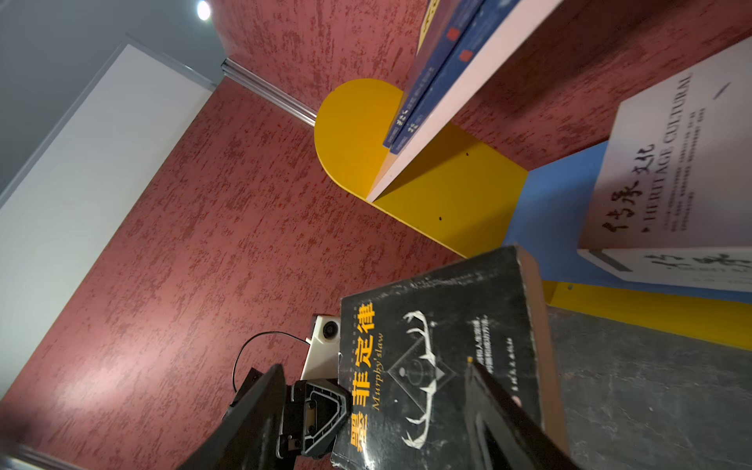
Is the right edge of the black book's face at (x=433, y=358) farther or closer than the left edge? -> Closer.
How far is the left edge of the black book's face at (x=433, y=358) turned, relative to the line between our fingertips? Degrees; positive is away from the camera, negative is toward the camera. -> 54
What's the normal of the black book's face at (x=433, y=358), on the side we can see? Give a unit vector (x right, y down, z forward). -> (-0.80, -0.31, -0.51)
